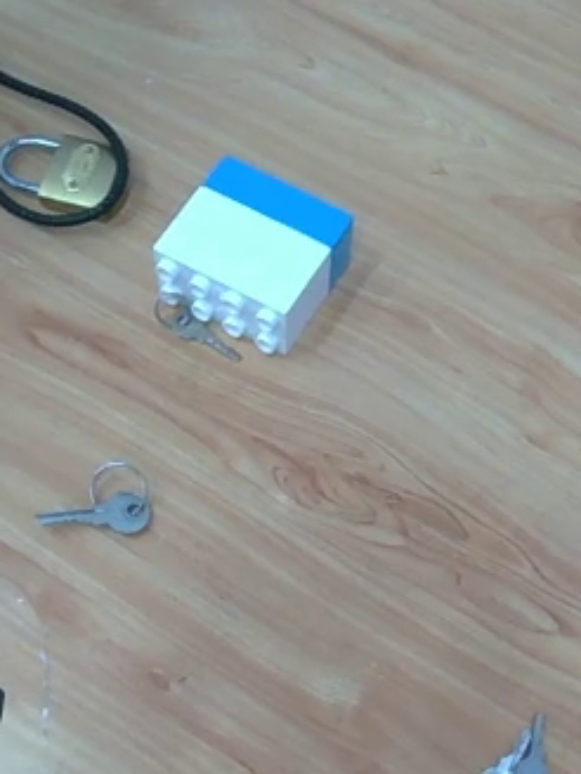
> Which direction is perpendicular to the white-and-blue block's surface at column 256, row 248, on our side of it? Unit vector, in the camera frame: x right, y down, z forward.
x=0.00, y=-0.51, z=-0.86
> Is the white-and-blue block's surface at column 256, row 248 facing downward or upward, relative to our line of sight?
up
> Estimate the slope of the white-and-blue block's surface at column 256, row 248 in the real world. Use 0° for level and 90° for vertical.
1°
